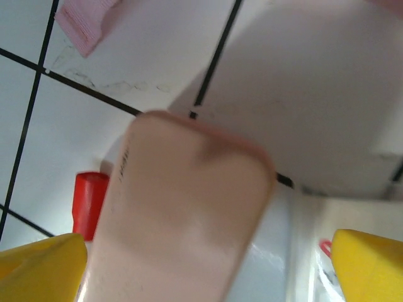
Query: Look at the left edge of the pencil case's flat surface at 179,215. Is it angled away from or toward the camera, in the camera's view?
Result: Away
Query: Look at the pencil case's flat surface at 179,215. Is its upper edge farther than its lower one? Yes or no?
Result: No
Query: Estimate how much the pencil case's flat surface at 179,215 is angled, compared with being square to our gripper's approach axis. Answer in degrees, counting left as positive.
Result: 13
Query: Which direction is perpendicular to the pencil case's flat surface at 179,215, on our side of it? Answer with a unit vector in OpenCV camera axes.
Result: (-0.22, 0.15, -0.96)
